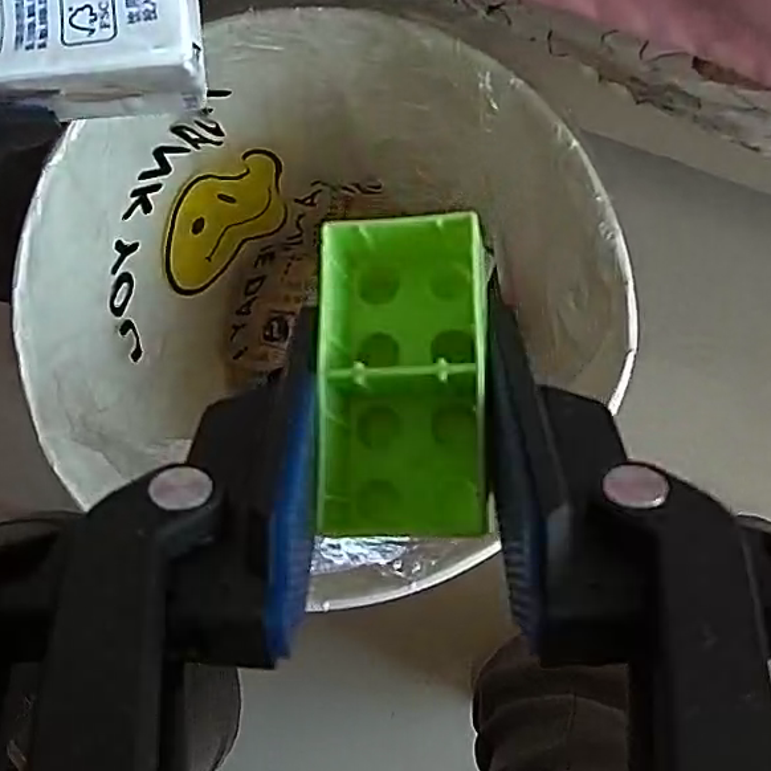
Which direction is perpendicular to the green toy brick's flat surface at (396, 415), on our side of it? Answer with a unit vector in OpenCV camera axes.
(-0.20, -0.18, -0.96)
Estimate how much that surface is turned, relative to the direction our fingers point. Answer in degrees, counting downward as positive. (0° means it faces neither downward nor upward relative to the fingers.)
-42
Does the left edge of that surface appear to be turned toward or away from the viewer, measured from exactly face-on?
away from the viewer
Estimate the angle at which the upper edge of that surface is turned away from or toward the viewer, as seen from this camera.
away from the viewer by 8 degrees
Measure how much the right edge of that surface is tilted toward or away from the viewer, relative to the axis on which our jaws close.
toward the viewer by 10 degrees
